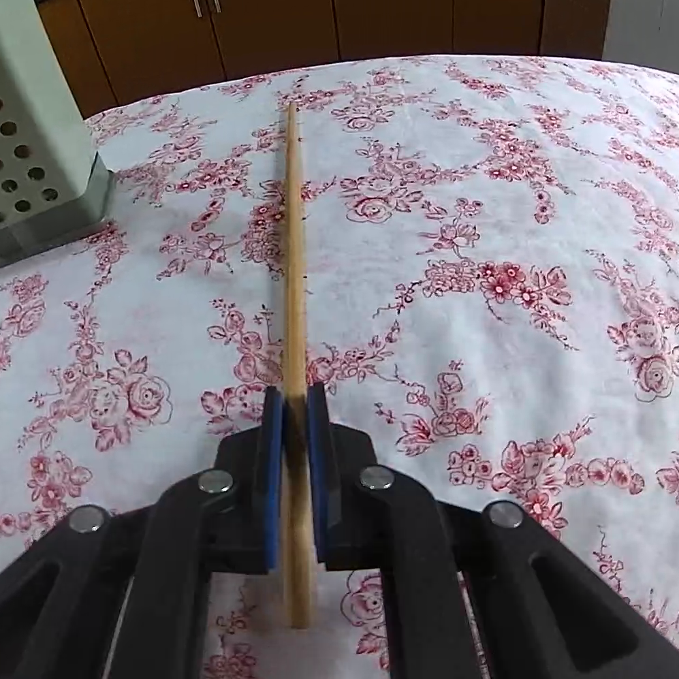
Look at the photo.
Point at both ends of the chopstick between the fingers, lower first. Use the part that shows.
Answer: (297, 628) and (293, 103)
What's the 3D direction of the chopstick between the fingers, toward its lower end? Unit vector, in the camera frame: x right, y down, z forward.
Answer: x=0.07, y=0.85, z=-0.53
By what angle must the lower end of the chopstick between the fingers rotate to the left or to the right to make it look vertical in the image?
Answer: 0 degrees
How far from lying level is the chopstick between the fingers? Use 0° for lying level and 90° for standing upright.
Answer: 0 degrees
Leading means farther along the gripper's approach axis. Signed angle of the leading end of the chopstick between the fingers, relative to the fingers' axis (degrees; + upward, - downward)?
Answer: 37
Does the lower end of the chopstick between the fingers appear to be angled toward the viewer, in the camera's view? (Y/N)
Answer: Y
